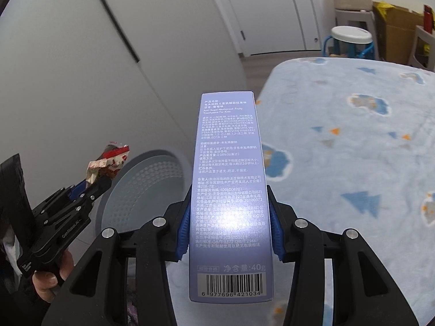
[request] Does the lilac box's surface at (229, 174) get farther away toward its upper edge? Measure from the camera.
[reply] yes
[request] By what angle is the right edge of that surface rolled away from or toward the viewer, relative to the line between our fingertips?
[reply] 4 degrees toward
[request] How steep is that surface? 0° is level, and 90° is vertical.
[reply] 21 degrees
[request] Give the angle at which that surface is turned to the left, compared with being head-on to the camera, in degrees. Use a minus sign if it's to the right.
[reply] 4
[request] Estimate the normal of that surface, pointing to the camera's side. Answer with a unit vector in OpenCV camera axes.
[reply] x=-0.12, y=-0.45, z=-0.88
